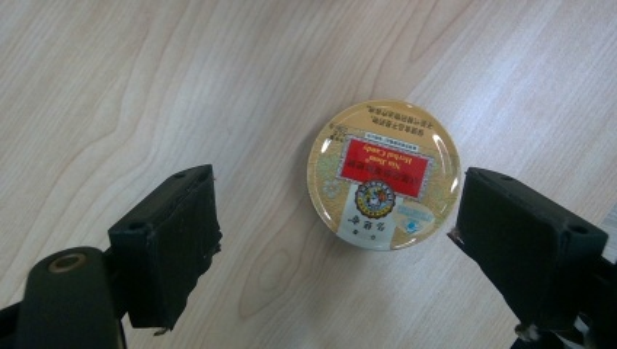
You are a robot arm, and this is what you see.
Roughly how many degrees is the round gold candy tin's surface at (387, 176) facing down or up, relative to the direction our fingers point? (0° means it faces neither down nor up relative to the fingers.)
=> up by 18°
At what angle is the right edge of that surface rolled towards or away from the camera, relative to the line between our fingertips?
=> towards by 5°
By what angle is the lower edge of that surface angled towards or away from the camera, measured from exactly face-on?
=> 0°
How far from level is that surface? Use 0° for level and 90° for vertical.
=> 0°
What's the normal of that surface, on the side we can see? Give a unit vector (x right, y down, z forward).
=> (-0.08, -0.01, -1.00)
